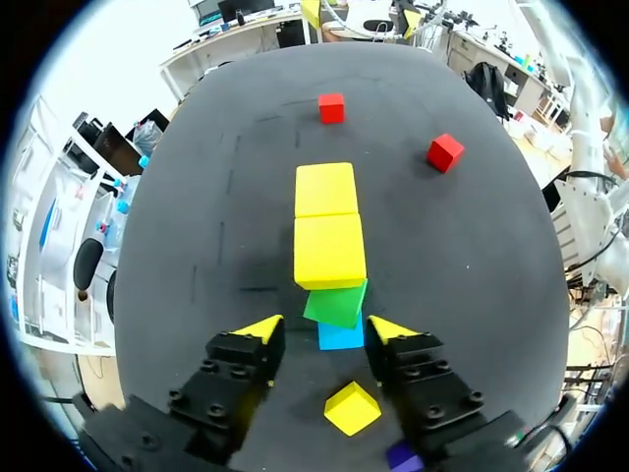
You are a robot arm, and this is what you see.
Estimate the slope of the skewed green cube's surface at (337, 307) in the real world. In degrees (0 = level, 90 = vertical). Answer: 2°
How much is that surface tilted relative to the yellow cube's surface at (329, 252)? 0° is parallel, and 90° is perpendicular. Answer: 2°
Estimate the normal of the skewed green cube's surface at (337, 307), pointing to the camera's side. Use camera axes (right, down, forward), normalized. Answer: [-0.15, -0.36, -0.92]
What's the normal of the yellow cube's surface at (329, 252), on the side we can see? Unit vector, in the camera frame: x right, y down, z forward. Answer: [-0.12, -0.39, -0.92]
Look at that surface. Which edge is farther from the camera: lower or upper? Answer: The upper edge
